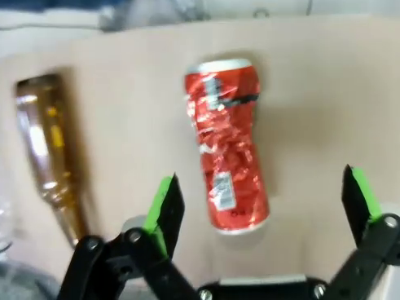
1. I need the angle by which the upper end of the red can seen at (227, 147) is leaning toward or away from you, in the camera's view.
toward by 18 degrees
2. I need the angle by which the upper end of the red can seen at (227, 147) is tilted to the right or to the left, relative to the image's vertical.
left by 9 degrees
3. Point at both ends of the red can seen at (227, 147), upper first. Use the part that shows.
(214, 61) and (240, 233)
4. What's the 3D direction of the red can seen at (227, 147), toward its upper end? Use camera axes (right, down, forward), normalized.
(-0.16, -0.95, -0.28)
